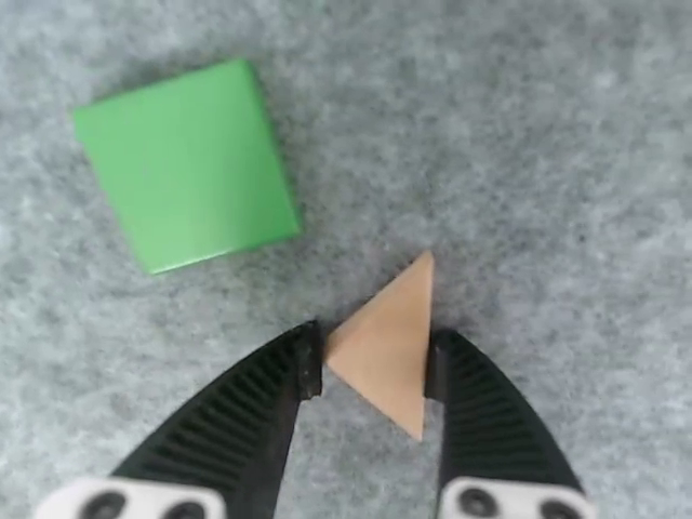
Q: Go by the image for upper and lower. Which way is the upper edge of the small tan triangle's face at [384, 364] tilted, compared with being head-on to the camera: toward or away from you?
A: toward
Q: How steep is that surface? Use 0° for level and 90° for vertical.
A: 3 degrees
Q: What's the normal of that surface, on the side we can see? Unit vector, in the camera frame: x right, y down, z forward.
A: (-0.01, 0.33, -0.94)
